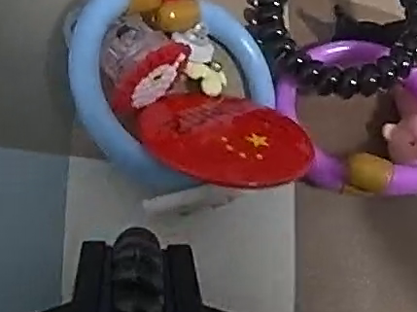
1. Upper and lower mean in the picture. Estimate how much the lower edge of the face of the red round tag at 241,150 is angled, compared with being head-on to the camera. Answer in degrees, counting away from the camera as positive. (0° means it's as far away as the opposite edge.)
-50
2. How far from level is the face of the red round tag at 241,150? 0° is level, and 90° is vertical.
39 degrees
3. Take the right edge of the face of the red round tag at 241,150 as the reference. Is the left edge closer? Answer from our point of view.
yes
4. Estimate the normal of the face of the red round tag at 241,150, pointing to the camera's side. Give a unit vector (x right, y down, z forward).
(0.18, -0.74, -0.65)
